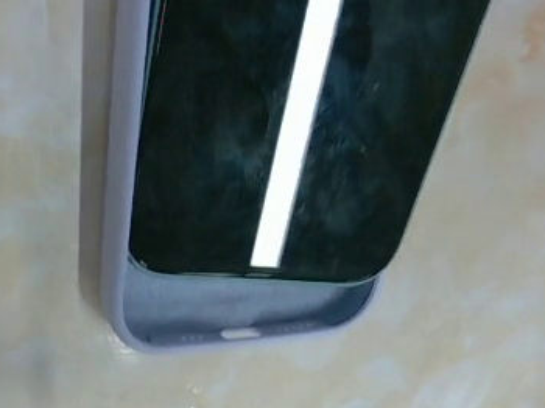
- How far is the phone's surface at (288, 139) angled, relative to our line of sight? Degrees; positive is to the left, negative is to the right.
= -29
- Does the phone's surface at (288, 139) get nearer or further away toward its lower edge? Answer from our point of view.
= further away
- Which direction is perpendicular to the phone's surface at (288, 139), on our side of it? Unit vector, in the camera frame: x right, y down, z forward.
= (0.46, 0.32, -0.83)
